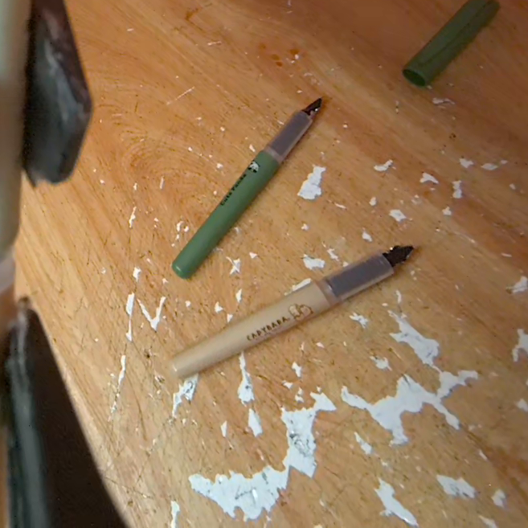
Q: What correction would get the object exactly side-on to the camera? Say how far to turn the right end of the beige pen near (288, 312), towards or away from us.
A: 0 degrees
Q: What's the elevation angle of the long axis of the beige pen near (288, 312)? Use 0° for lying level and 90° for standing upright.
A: 0 degrees
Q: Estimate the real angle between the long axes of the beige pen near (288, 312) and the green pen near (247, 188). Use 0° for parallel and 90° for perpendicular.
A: 22 degrees
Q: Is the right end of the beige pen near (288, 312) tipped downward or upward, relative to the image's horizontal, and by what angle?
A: 27 degrees up
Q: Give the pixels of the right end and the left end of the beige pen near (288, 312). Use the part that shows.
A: (414, 249) and (173, 370)
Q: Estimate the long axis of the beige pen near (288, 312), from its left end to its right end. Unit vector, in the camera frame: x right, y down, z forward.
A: x=0.87, y=-0.50, z=0.01
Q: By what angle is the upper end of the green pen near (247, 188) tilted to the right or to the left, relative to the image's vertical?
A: 39 degrees right
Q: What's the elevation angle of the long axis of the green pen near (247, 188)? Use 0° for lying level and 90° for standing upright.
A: 1 degree
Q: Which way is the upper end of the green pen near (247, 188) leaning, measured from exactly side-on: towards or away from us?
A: Away
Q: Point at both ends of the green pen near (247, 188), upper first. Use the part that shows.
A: (320, 98) and (177, 274)
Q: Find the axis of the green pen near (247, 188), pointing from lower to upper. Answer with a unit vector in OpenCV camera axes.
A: x=0.63, y=-0.76, z=0.16
